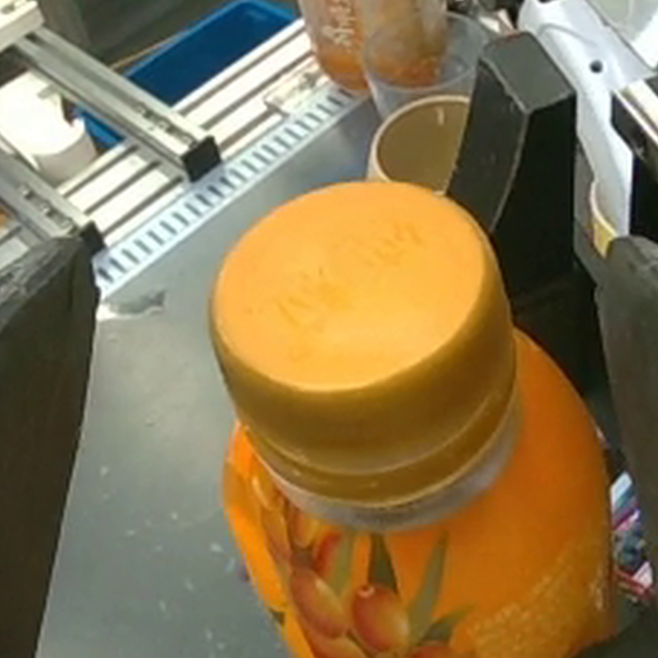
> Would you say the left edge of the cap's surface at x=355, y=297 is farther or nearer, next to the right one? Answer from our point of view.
Farther.
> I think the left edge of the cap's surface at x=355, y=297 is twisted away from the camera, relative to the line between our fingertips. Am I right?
Yep.
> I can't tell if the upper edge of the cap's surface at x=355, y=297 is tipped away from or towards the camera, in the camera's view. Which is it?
Away.
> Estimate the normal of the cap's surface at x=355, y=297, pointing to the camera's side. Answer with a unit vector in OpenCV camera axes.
x=-0.22, y=-0.54, z=-0.81
